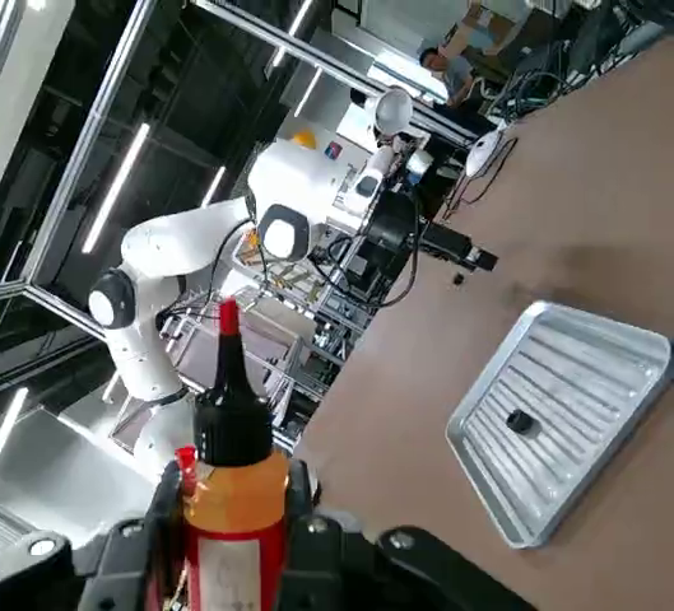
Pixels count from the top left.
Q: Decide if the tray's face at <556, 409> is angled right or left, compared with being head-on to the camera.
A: left
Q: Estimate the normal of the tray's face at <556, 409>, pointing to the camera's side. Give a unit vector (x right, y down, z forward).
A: [-0.86, -0.50, -0.08]
